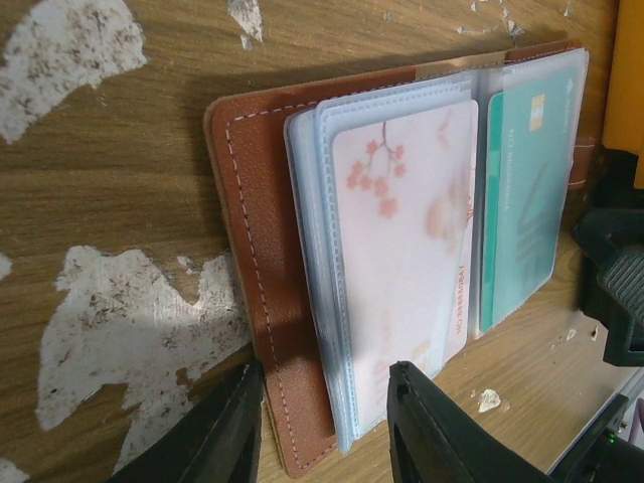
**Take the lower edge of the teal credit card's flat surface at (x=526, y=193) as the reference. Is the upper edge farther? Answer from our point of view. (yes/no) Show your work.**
Normal (right, down, forward): [0.62, 0.26, -0.74]
Result: no

